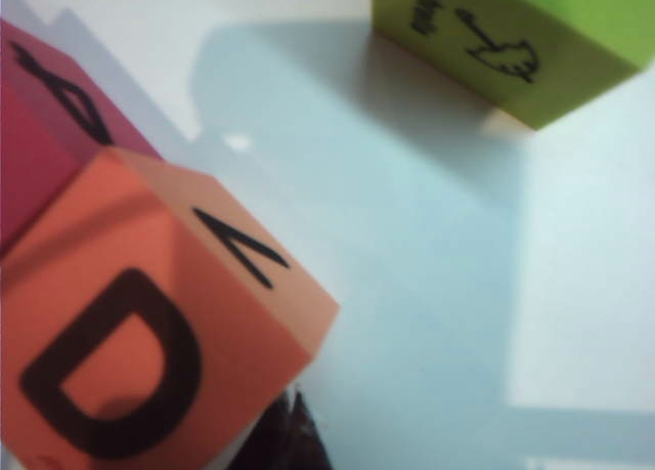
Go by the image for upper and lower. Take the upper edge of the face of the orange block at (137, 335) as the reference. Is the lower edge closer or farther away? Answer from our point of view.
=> Farther away.
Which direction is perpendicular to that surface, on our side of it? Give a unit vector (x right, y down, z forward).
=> (-0.07, 0.08, -1.00)
